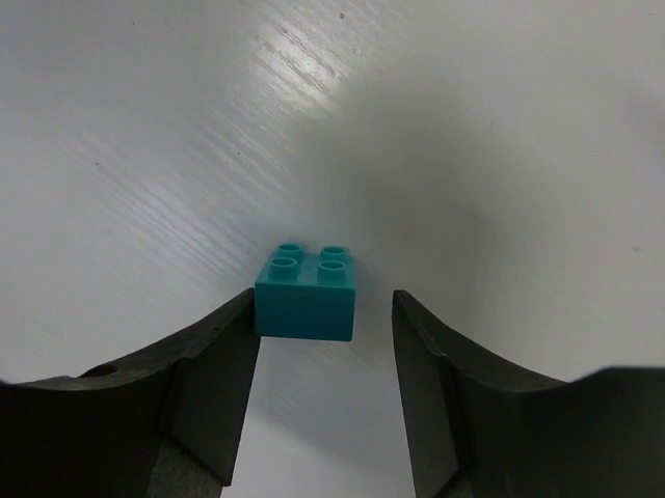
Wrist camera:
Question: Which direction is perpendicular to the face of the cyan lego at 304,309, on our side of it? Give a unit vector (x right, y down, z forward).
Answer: [-0.09, 0.37, -0.93]

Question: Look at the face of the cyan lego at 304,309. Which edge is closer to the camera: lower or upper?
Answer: The upper edge.

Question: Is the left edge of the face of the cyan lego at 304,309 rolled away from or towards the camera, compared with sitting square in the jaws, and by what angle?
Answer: 3° away from the camera.

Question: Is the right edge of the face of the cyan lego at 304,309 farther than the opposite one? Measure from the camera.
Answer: No.

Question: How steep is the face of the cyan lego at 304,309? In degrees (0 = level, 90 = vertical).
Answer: 5°.

